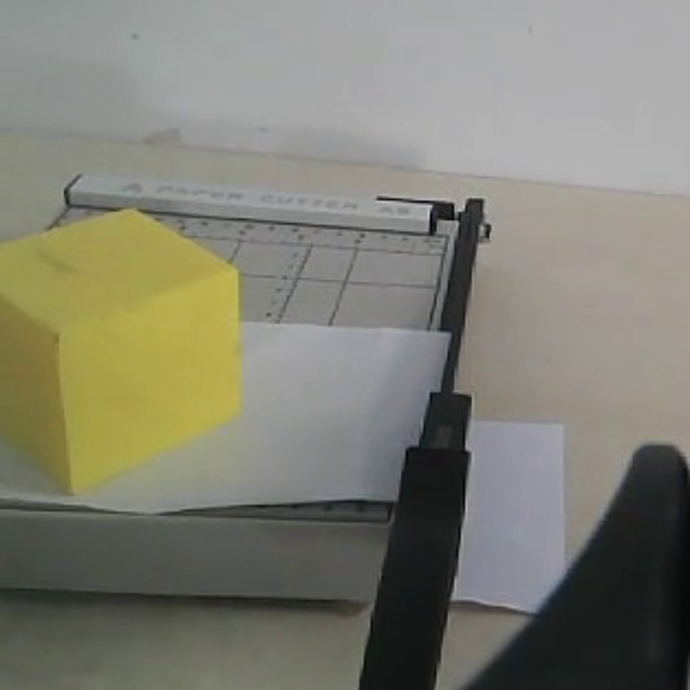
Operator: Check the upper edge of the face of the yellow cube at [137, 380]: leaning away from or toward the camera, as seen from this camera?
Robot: Toward the camera
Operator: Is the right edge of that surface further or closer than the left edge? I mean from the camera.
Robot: Further
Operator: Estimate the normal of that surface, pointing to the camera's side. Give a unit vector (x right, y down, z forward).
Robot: x=0.63, y=0.41, z=-0.66
